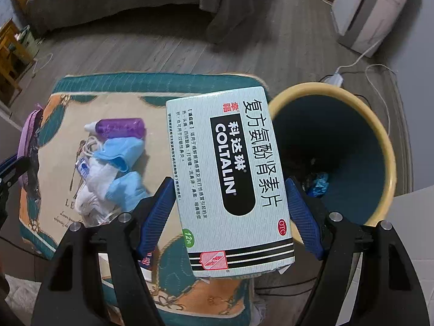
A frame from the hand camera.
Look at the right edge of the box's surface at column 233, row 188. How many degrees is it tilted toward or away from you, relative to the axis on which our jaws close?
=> toward by 1°
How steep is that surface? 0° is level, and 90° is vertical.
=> 11°
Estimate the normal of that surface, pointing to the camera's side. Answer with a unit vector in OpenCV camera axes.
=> [-0.09, -0.08, -0.99]
